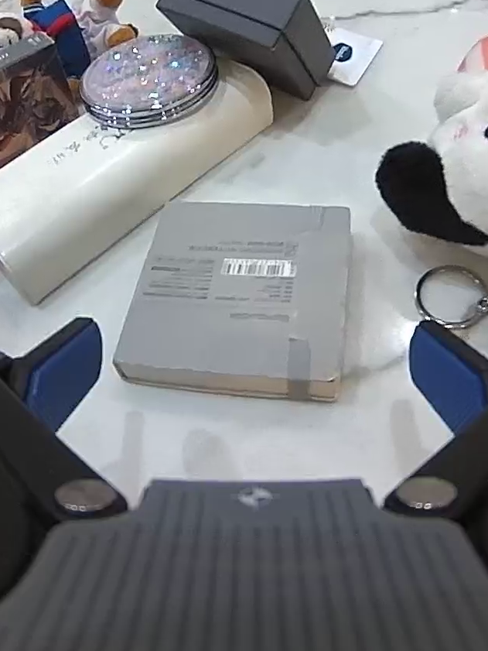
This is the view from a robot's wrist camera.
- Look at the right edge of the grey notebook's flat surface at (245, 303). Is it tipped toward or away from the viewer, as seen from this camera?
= toward the viewer
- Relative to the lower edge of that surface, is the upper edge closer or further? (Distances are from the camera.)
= further
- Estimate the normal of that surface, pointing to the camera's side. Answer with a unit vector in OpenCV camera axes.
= [-0.16, -0.52, -0.84]
